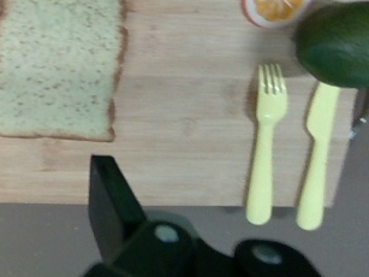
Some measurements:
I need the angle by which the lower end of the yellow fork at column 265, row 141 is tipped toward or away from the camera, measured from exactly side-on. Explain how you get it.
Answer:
Ends: lower column 255, row 224; upper column 274, row 63
Axis, upper to lower (right, down, forward): x=-0.09, y=0.84, z=0.54
Result: 32° away
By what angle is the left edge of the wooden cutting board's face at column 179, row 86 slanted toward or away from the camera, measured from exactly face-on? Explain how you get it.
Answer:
Normal (right, down, forward): x=0.36, y=0.50, z=-0.79
Result: 24° toward
